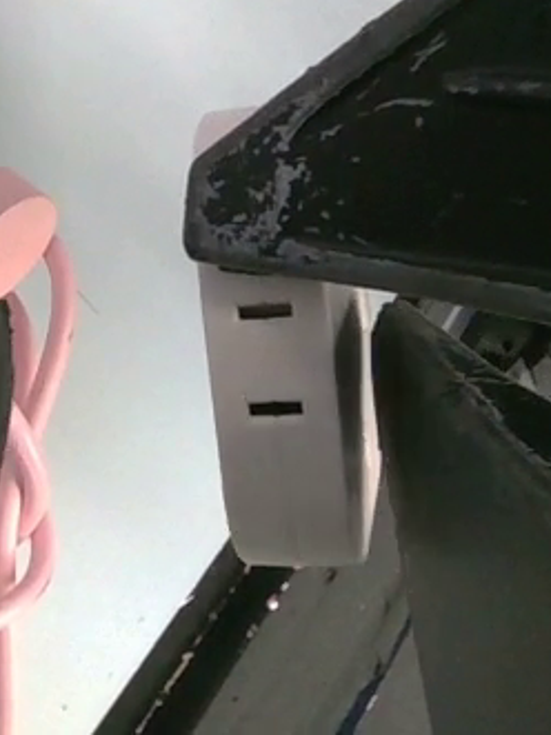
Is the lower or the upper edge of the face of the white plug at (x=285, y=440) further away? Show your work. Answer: Normal (right, down, forward): [-0.17, 0.39, -0.91]
Result: Lower
